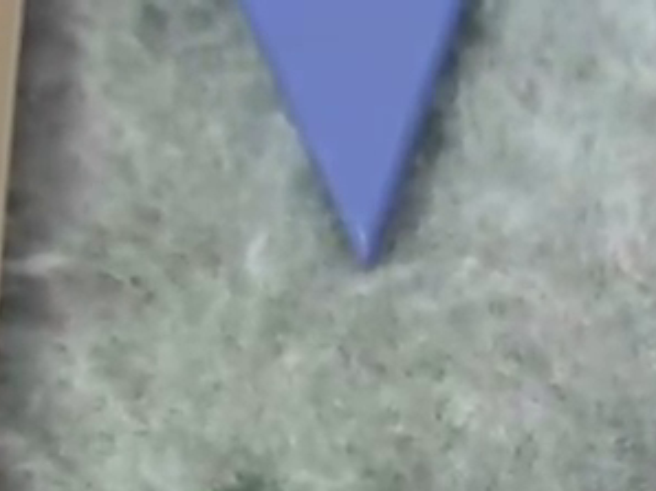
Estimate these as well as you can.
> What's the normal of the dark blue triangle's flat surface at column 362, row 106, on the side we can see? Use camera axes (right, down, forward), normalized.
(-0.05, -0.14, -0.99)
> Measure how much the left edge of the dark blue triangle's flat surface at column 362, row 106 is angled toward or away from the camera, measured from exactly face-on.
away by 1 deg
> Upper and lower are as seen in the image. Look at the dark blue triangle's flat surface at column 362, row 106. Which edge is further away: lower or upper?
upper
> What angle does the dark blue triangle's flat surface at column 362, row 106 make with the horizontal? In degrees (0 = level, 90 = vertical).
4 deg
